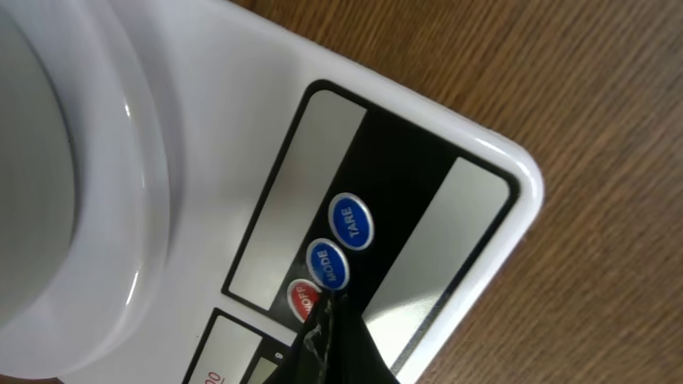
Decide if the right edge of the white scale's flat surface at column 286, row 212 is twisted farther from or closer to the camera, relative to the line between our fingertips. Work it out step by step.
Normal (right, down, forward): [-0.21, 0.22, -0.95]
Line between the fingertips: [1.00, 0.01, 0.00]
Result: Closer to the camera.
